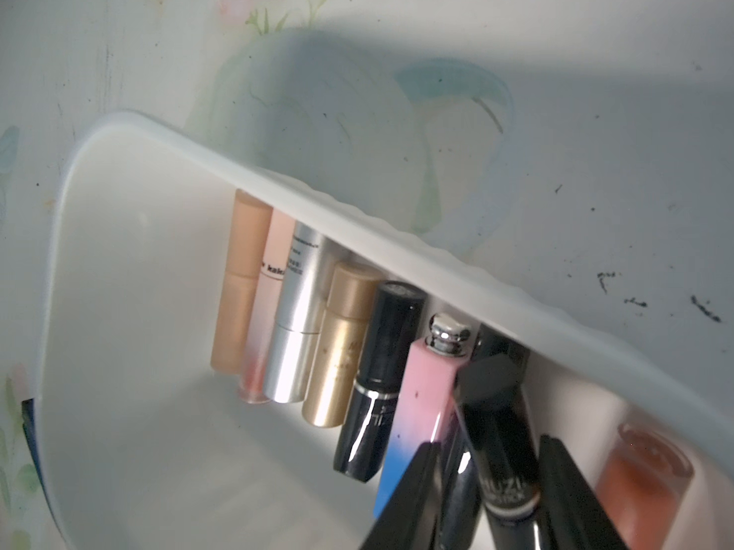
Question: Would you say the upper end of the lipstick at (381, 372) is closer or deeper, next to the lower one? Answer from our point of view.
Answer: Closer

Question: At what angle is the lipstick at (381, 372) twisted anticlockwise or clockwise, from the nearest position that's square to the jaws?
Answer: Clockwise by 18 deg

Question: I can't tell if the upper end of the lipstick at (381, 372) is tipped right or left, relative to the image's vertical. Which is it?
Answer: Right

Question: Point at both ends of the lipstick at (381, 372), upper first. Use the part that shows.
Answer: (405, 282) and (351, 479)

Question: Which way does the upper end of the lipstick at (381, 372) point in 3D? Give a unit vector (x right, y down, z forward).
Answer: [0.24, -0.94, -0.25]

